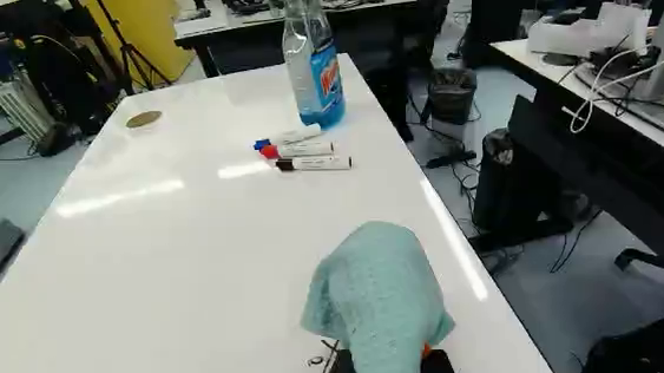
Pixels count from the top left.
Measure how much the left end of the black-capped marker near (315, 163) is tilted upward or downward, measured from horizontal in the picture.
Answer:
2° down.
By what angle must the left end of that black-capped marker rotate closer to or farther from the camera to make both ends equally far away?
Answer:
Turn it 19° closer to the camera.
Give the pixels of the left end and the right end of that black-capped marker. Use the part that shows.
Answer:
(276, 165) and (352, 162)
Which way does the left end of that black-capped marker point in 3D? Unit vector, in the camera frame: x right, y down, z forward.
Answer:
[-0.96, 0.06, 0.27]
